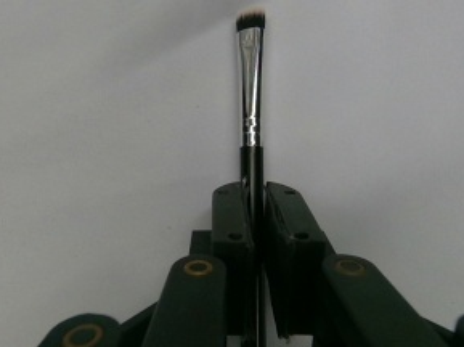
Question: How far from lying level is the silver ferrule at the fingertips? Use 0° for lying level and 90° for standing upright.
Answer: 1°

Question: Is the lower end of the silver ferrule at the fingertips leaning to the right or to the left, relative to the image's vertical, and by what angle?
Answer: 0°

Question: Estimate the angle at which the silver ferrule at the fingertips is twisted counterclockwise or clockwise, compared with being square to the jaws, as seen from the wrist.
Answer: CW by 1°

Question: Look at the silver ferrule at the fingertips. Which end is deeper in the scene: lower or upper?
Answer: upper

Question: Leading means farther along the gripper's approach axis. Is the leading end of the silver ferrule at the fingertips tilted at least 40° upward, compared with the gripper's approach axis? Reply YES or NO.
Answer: YES

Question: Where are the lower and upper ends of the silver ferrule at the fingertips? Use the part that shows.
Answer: (251, 145) and (250, 28)

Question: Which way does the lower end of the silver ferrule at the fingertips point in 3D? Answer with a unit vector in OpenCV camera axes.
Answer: [0.00, 0.98, -0.19]

